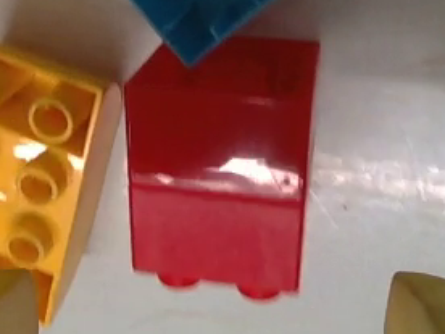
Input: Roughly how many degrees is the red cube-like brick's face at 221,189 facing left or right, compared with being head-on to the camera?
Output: Left by 12 degrees
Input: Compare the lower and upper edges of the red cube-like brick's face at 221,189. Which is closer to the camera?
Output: Upper
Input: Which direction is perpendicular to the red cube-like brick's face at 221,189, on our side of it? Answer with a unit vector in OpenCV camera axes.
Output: [-0.19, 0.46, -0.87]
